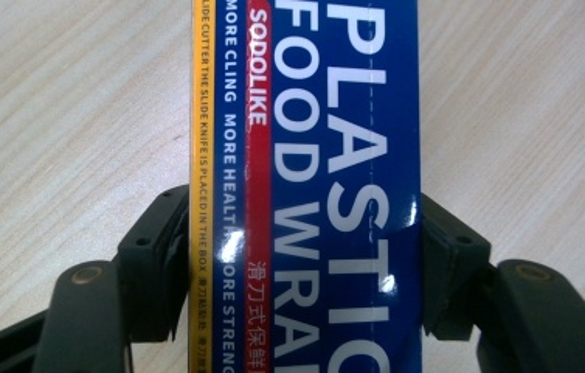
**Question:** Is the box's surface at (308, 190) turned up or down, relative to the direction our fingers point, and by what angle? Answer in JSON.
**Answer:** {"direction": "up", "degrees": 19}

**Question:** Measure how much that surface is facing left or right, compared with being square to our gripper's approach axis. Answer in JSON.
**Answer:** {"direction": "right", "degrees": 6}

